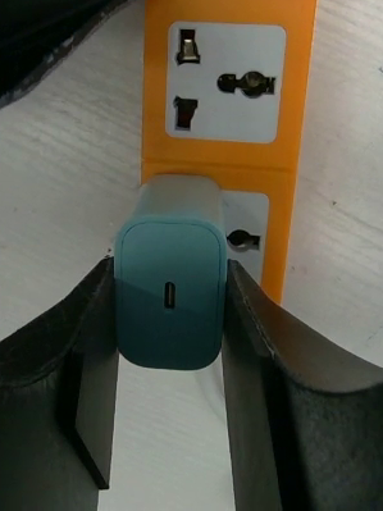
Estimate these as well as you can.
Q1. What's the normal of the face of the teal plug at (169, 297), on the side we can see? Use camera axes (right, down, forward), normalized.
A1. (-0.04, 0.34, -0.94)

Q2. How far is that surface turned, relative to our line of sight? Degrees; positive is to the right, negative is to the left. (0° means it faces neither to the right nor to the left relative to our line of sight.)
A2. -5

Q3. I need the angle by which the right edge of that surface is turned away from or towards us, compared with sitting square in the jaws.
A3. towards by 4 degrees

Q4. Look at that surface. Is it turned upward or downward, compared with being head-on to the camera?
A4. down

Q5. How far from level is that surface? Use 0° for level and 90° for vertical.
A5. 6 degrees

